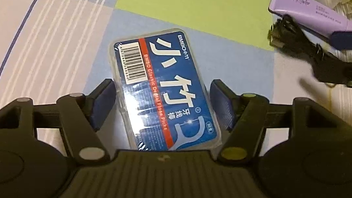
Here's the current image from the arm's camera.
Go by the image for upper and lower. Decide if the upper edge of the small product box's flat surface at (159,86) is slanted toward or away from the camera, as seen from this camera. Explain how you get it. Normal (right, down, forward): (0.04, -0.17, -0.98)
Result: Away
